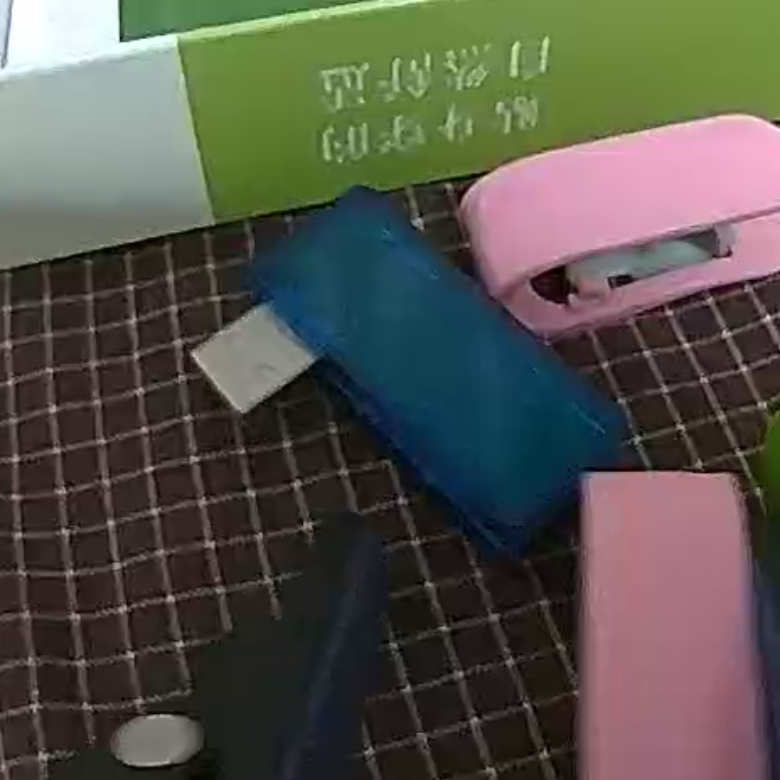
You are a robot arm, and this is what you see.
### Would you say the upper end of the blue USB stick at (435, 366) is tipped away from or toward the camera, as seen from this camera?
away

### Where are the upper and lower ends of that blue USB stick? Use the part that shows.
(296, 219) and (576, 511)

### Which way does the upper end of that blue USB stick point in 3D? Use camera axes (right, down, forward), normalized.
[-0.62, -0.67, 0.40]

